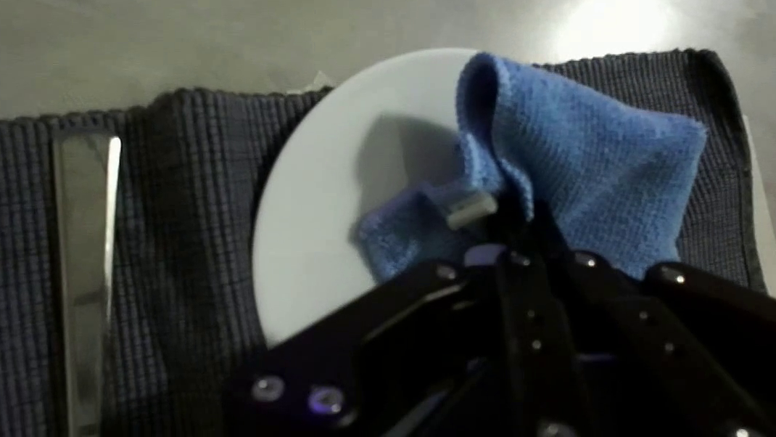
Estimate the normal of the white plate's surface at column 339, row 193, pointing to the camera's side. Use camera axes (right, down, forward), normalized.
(0.31, 0.01, -0.95)
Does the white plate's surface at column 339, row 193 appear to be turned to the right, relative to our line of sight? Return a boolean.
True
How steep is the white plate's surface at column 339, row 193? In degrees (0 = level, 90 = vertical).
6°.
